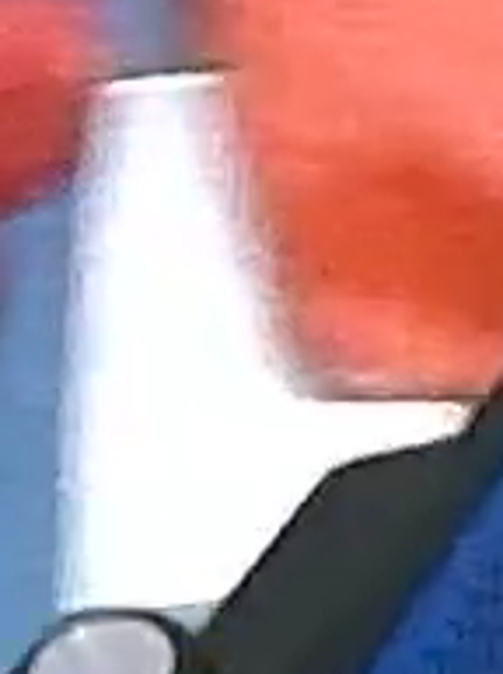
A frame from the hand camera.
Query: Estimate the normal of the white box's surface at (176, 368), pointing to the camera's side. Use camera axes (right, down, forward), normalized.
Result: (-0.32, -0.63, -0.71)
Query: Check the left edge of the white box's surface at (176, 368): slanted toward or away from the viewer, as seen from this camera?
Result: away
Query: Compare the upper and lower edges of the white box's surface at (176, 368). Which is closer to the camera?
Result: lower
